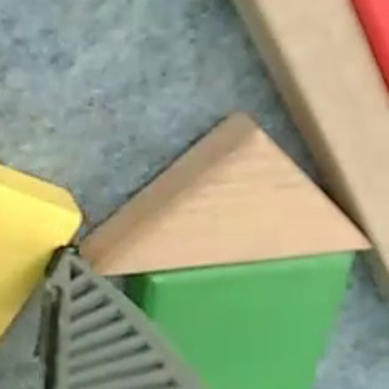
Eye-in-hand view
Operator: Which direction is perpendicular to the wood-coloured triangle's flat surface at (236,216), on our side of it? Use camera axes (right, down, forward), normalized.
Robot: (0.43, 0.53, -0.73)
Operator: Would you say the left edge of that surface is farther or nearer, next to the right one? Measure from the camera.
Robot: nearer
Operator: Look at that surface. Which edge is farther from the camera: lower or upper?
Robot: the lower edge
